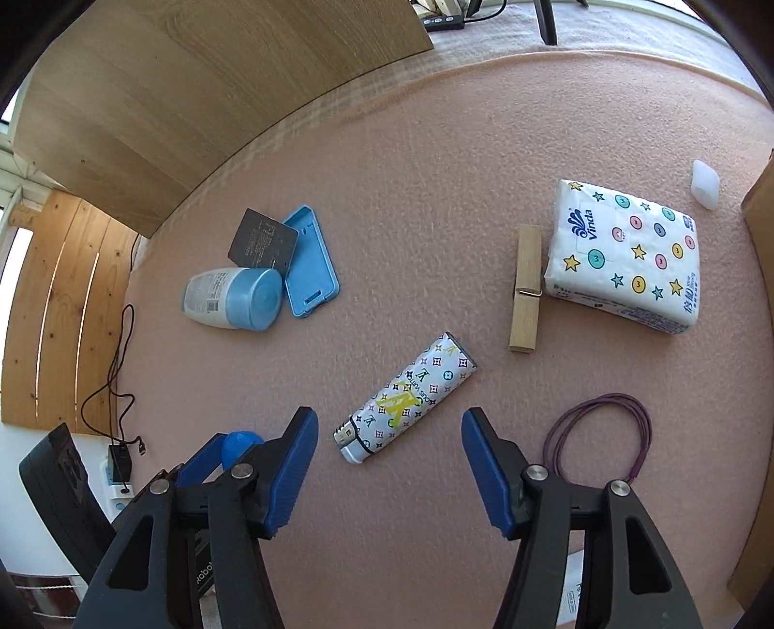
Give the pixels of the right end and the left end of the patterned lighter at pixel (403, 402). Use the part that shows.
(464, 348) and (340, 453)

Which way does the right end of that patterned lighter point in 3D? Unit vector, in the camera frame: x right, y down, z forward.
(0.70, -0.69, -0.17)

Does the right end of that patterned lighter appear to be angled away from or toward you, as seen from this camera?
Toward.

